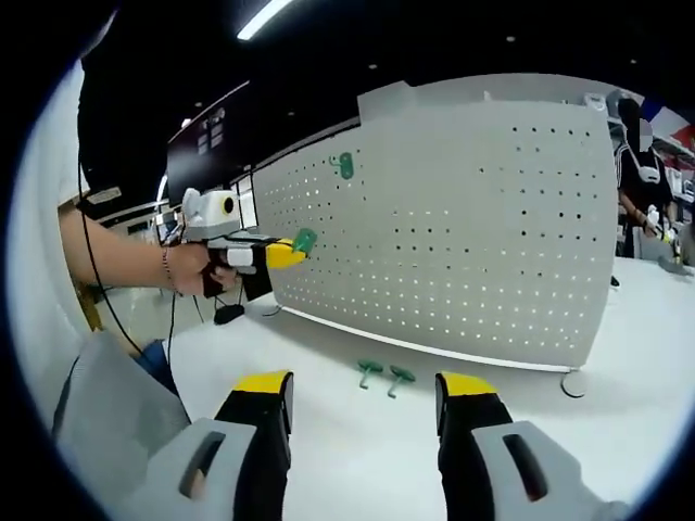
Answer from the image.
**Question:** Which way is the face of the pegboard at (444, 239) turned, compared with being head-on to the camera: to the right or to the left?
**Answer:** to the left

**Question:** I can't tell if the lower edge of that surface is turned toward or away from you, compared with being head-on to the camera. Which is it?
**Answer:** away from me

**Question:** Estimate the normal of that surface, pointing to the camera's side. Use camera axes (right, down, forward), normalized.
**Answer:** [-0.62, 0.27, -0.74]

